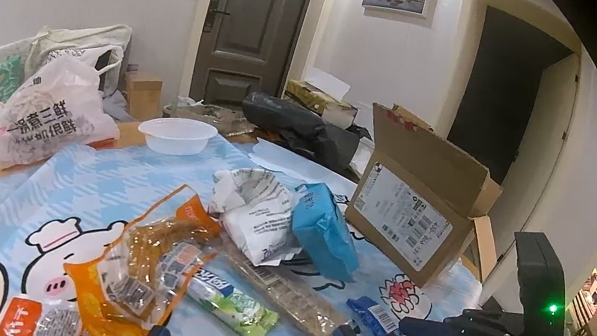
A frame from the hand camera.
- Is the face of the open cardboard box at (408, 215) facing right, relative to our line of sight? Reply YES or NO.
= NO
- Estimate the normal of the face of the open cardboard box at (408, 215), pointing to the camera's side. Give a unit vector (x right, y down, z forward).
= (-0.75, 0.00, -0.67)
